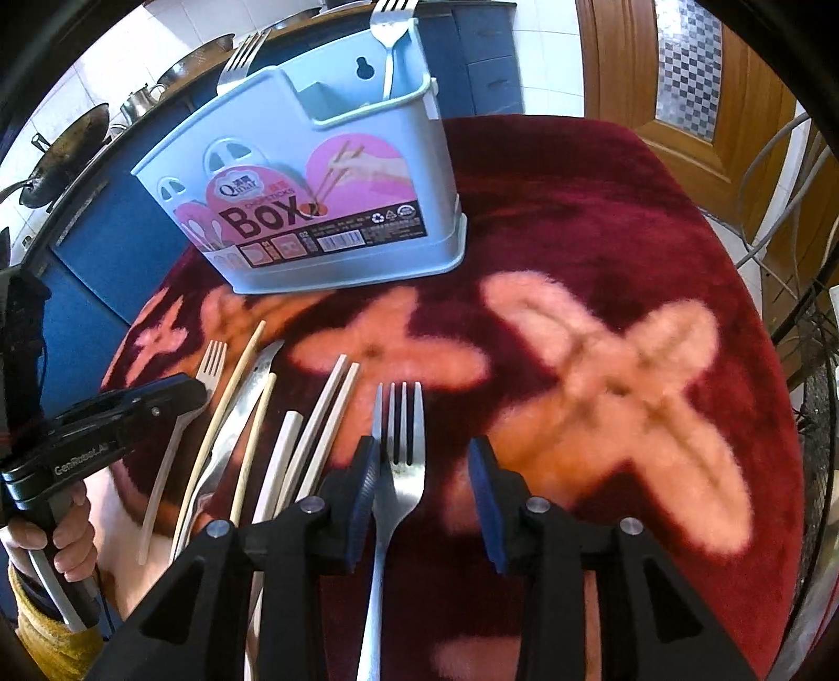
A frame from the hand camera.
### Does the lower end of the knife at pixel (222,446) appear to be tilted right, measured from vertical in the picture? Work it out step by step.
Ends: lower (177,556); upper (281,339)
Result: no

